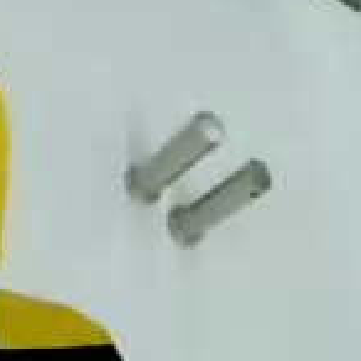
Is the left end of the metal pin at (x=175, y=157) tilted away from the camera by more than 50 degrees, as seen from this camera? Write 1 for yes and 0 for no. 0
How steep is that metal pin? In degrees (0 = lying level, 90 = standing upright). 88 degrees
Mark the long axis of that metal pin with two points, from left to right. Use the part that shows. (x=131, y=193) and (x=218, y=119)
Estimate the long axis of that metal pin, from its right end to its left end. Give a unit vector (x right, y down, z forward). (-0.62, 0.47, 0.62)
